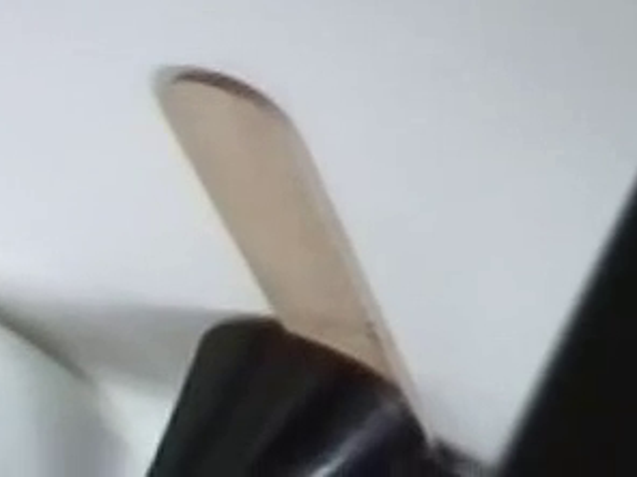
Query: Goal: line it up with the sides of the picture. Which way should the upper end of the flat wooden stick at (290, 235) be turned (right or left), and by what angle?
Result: Turn it 31° right.
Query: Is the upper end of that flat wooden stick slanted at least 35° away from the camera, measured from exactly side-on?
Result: No.
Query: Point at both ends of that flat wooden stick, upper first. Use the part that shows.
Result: (186, 59) and (393, 409)
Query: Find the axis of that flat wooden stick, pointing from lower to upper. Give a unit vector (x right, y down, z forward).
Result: x=-0.36, y=-0.64, z=-0.68
